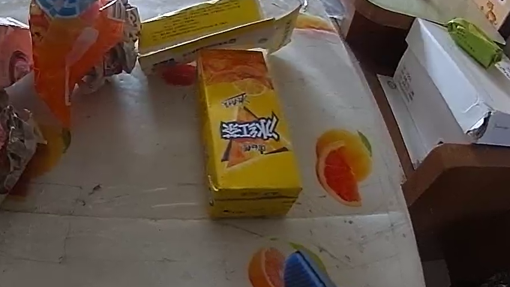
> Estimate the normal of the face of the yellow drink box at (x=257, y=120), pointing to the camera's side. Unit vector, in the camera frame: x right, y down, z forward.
[0.21, -0.62, -0.75]
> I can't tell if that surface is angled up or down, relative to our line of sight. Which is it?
Up.
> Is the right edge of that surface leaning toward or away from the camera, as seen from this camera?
Away from the camera.
